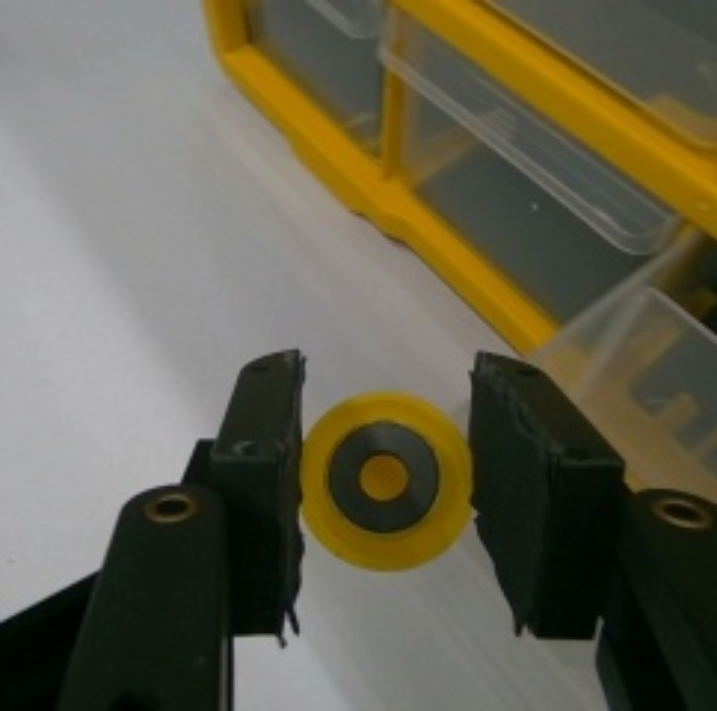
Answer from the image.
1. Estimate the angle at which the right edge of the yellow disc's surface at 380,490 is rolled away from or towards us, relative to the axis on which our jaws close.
1 degree towards us
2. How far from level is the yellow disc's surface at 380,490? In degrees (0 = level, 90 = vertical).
21 degrees
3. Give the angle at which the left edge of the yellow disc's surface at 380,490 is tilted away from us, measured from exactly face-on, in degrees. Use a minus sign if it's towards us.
-4
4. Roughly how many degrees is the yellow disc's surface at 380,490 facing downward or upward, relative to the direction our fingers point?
26 degrees upward
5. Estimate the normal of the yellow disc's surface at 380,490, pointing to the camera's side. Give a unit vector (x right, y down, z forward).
(0.04, -0.14, -0.99)
